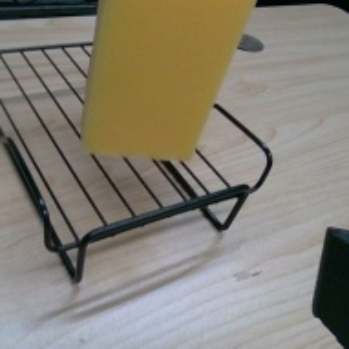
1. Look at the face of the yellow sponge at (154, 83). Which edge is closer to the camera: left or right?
The left edge
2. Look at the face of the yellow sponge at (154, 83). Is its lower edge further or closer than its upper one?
Further
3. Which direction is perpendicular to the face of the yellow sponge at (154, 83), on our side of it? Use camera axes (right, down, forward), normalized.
[0.17, 0.64, -0.74]
